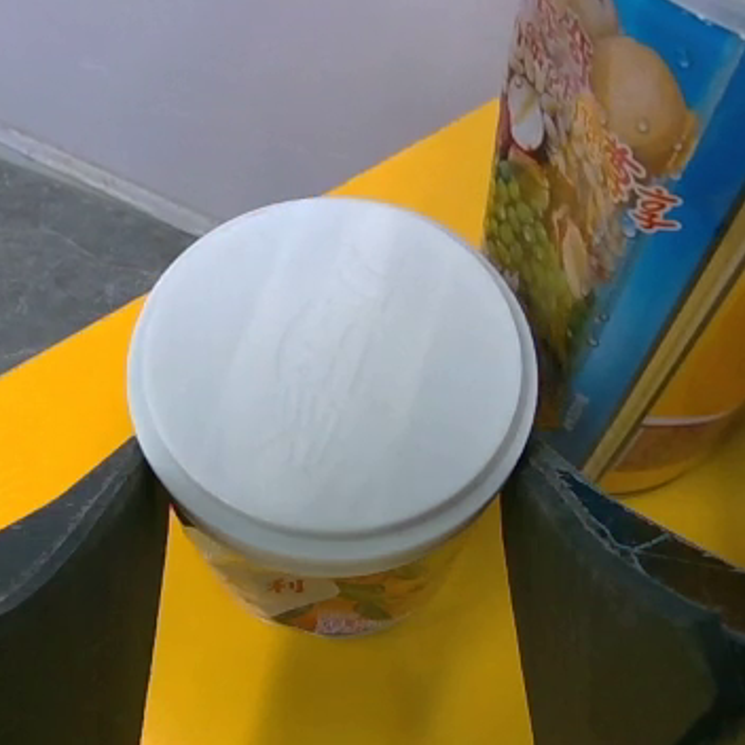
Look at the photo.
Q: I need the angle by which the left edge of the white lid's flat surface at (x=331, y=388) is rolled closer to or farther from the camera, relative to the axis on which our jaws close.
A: 0 degrees
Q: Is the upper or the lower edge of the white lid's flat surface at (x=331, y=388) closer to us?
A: The lower edge
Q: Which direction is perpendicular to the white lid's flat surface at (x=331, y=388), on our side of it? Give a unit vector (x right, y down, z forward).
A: [0.03, -0.30, -0.95]
